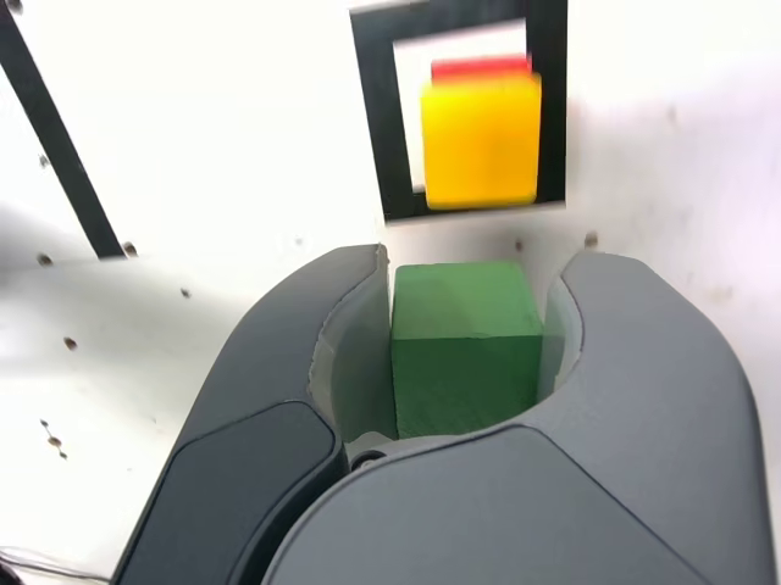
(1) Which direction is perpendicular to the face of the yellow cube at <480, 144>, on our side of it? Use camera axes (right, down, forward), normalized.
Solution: [-0.07, 0.56, -0.83]
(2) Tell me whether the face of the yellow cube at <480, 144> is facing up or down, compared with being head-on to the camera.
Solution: down
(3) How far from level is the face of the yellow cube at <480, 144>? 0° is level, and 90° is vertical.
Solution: 6 degrees
